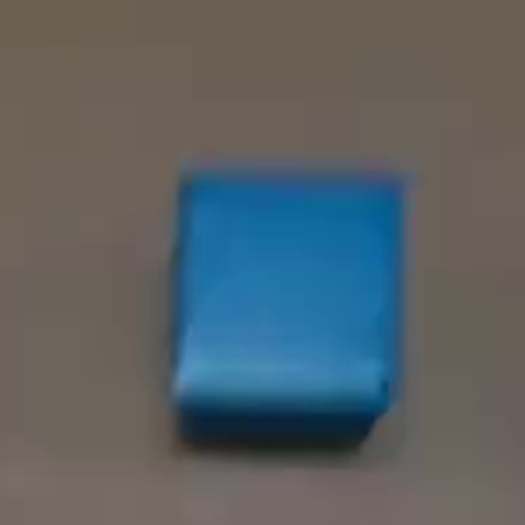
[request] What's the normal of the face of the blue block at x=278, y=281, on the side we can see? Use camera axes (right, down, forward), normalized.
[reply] [0.03, -0.28, -0.96]
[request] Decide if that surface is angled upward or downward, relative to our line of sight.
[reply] up
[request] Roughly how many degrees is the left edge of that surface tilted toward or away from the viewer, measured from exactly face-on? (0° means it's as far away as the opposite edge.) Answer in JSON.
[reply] {"direction": "toward", "degrees": 2}
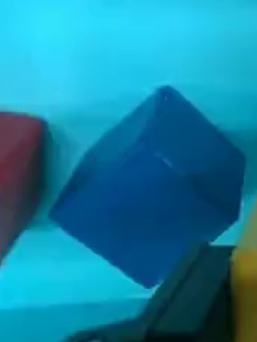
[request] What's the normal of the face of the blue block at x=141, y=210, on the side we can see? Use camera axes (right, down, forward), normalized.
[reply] [-0.22, 0.49, -0.84]
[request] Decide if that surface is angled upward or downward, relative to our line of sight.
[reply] down
